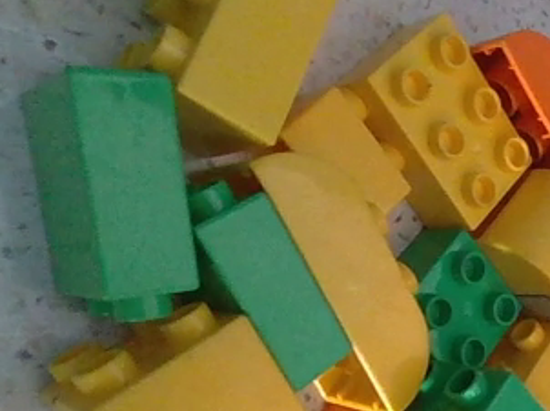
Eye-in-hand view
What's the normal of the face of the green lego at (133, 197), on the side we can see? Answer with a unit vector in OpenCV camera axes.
x=0.38, y=-0.04, z=-0.92

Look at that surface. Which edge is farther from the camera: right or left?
Right

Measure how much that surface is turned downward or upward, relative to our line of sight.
3 degrees up

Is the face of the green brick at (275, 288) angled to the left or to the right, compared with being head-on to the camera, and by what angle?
25 degrees right

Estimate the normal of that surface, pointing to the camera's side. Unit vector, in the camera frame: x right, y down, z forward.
x=0.42, y=-0.06, z=-0.91

